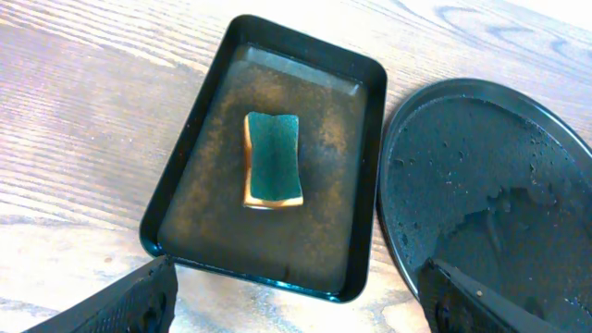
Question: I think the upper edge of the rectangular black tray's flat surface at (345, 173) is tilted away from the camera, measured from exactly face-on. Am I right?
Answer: Yep.

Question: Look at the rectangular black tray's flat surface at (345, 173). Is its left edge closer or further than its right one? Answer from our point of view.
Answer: Closer.

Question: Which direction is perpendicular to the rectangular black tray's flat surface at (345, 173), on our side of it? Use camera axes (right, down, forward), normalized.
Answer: (0.24, -0.38, -0.89)

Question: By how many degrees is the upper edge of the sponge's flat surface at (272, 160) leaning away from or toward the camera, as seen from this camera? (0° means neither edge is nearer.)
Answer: 23 deg away.

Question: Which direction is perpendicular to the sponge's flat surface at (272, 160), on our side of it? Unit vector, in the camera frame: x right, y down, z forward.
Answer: (0.20, -0.36, -0.91)

